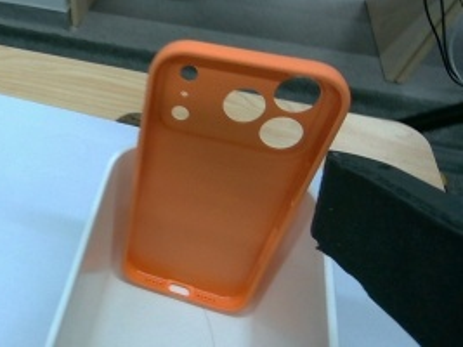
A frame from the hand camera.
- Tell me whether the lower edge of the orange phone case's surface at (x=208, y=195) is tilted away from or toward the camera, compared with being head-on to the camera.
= away
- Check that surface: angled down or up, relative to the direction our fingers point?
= down
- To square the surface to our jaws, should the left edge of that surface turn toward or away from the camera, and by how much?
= turn it 18 degrees toward the camera
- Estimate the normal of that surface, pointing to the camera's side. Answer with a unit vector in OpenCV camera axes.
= [-0.02, 0.60, -0.80]
